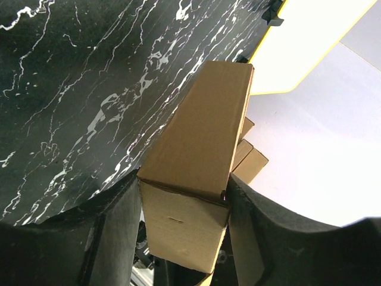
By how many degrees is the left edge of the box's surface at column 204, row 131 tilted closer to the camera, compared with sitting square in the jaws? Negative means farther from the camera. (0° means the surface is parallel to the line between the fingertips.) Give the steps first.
Normal (right, down, forward): [0.04, -0.73, -0.68]
Line between the fingertips: [1.00, 0.00, 0.01]
Result: 2
